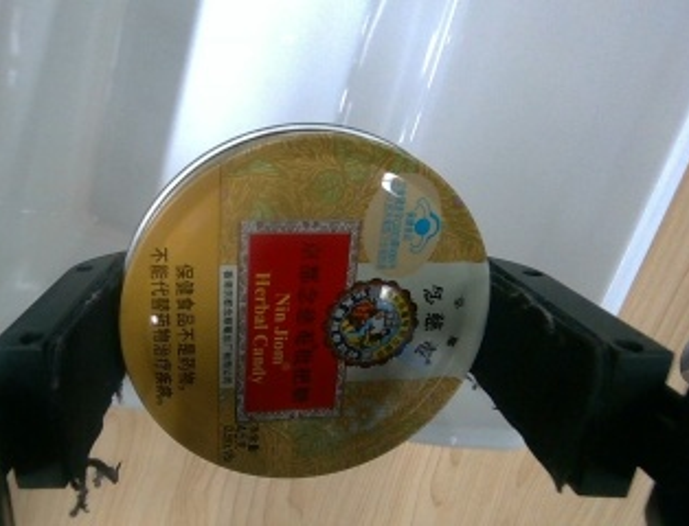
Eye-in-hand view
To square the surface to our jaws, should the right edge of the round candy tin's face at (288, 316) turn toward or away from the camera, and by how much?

Turn it toward the camera by 4 degrees

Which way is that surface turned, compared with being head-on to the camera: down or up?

Down

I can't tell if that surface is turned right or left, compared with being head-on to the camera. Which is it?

Right

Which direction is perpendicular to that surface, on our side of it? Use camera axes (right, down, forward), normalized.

[0.25, 0.30, -0.92]

